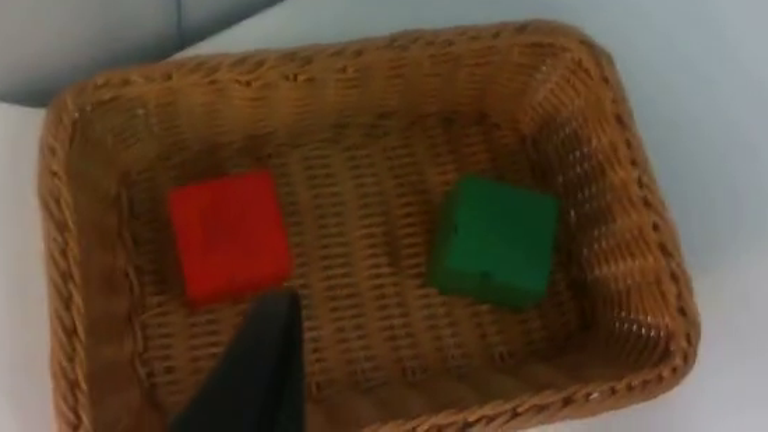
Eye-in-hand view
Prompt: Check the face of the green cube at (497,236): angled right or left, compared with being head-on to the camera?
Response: Right

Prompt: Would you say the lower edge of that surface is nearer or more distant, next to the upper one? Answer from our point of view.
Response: Nearer

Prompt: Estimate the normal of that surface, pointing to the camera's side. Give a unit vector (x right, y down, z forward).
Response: [0.19, -0.28, -0.94]

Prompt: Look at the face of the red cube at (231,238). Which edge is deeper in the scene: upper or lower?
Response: The upper edge

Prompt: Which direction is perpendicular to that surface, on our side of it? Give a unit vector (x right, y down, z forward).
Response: [0.23, -0.28, -0.93]

